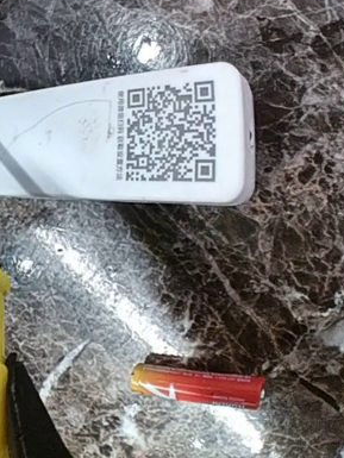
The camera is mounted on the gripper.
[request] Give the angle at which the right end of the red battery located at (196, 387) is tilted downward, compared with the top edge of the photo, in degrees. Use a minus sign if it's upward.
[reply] 8
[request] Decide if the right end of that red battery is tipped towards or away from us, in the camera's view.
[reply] towards
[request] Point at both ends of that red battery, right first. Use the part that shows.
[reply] (263, 394) and (130, 376)
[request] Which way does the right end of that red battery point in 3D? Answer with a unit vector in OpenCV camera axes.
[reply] x=0.95, y=-0.01, z=-0.31
